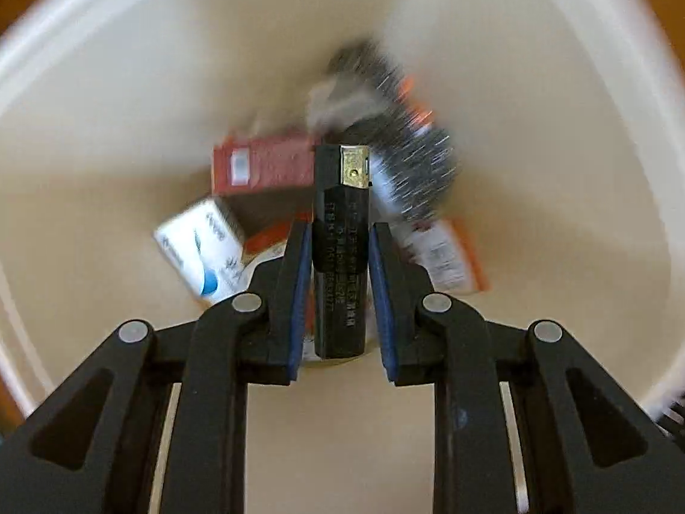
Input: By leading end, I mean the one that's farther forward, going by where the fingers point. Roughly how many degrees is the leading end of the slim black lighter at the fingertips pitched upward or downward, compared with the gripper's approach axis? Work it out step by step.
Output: Ends: upper (341, 143); lower (343, 360)
Axis, lower to upper (right, down, forward): x=-0.01, y=-0.96, z=-0.29
Fingers: x=-0.03, y=-0.55, z=0.83
Result: 73° up.
